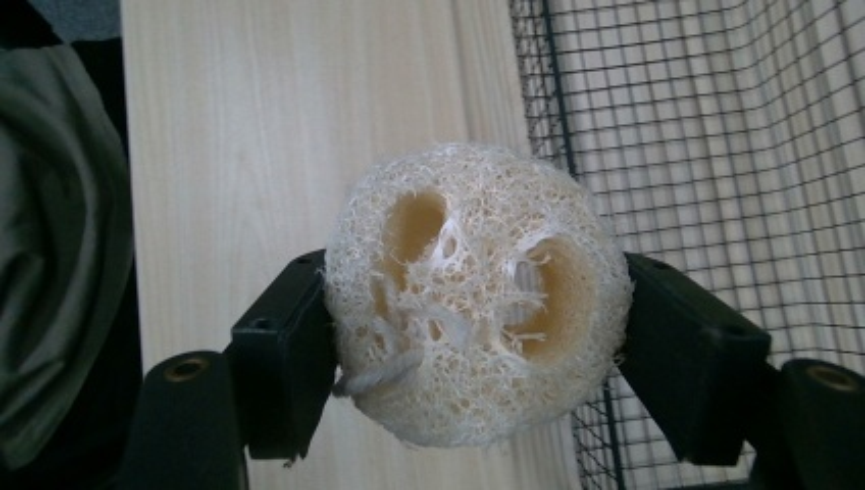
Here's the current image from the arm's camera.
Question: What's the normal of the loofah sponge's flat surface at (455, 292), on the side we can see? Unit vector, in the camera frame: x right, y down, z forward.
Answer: [0.03, -0.16, -0.99]

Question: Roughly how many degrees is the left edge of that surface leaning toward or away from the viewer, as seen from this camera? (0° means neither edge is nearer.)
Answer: Toward by 4 degrees.

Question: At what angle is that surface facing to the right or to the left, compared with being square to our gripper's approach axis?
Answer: Right by 1 degree.

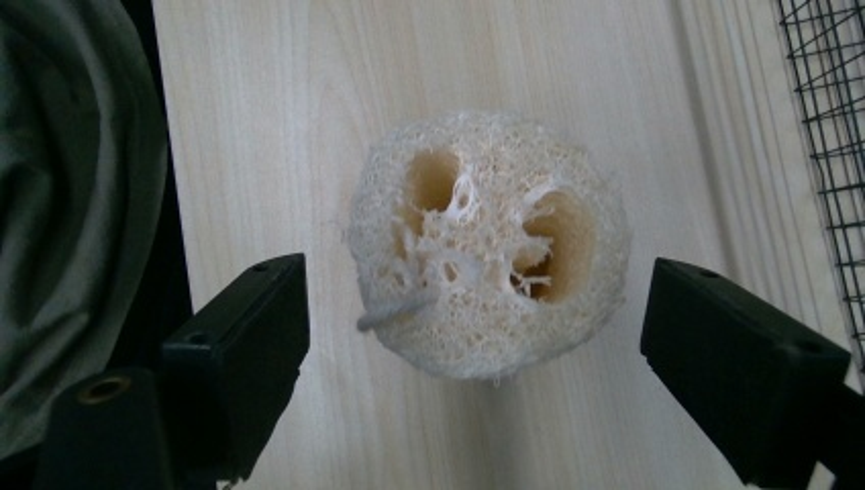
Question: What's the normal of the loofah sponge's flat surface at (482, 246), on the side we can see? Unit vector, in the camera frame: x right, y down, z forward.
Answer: [-0.01, -0.27, -0.96]

